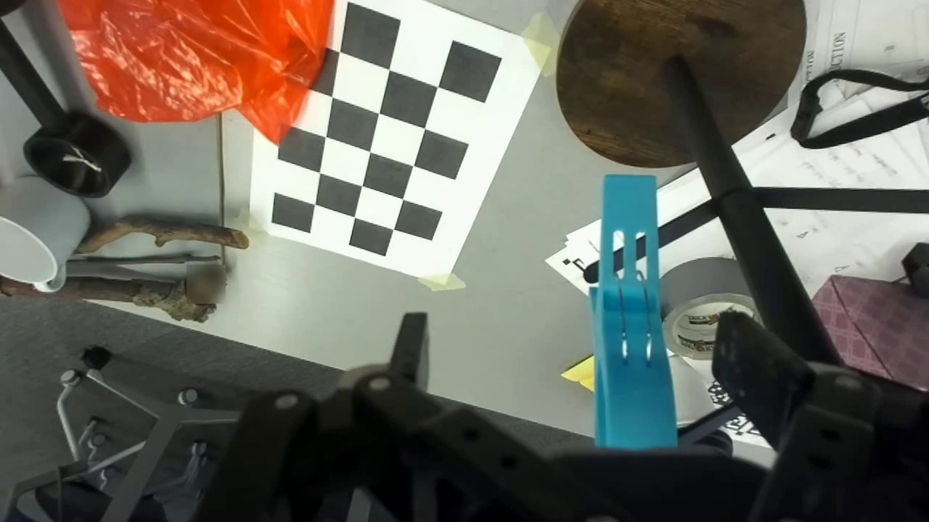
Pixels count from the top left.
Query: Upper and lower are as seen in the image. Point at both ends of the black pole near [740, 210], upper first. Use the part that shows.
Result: [668, 60] and [817, 370]
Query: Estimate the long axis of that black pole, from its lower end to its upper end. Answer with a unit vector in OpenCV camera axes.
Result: (0.09, -0.67, 0.73)
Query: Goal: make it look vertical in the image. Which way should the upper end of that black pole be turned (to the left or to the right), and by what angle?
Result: Turn it 26° right.
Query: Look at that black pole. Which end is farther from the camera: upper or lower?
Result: Upper.
